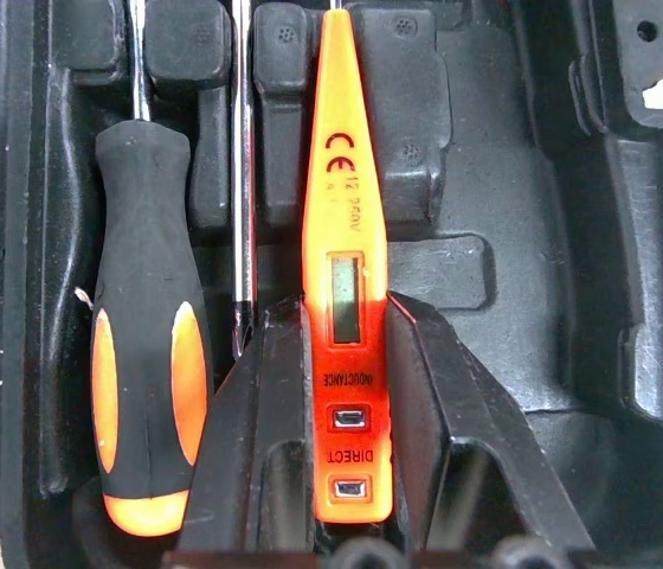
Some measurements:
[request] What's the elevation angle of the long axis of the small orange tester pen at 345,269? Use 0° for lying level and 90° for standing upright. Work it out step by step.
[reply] Ends: upper 332,9; lower 357,523
Axis, lower to upper (right, down, forward): (-0.05, -1.00, 0.08)
Up: (0.18, -0.10, -0.98)
Result: 1 degree
